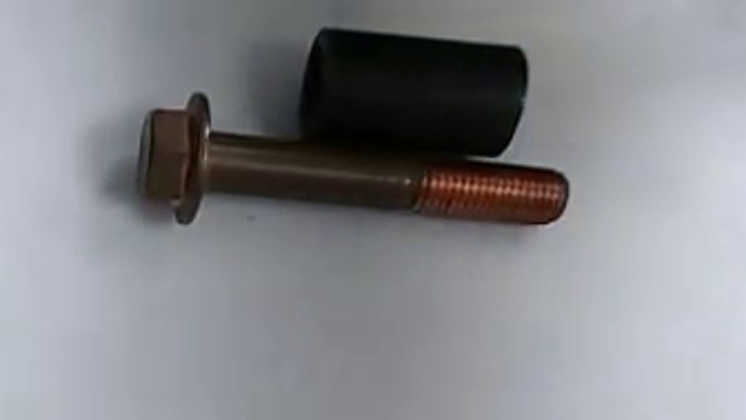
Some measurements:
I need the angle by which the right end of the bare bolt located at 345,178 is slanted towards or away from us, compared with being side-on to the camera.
Away from us by 19°
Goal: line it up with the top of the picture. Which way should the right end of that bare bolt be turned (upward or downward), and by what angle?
Turn it upward by 6°
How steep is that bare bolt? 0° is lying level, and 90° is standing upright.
4°
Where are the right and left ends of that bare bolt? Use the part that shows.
567,202 and 138,156
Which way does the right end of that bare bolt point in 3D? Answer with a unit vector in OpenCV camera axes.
x=0.93, y=0.13, z=0.35
